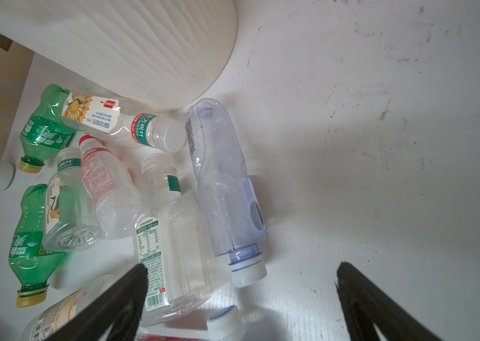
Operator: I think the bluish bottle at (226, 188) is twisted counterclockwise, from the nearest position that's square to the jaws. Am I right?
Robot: yes
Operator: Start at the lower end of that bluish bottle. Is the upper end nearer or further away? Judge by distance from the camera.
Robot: further away
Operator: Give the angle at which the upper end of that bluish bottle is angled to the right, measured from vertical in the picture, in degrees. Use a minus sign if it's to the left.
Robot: -16
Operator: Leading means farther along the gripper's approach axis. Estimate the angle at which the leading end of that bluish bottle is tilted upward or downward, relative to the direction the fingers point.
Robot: upward by 44 degrees
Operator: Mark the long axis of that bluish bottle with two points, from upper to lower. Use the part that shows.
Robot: (201, 99) and (253, 283)
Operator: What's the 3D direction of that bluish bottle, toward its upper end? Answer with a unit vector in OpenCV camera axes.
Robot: (-0.30, -0.90, 0.30)
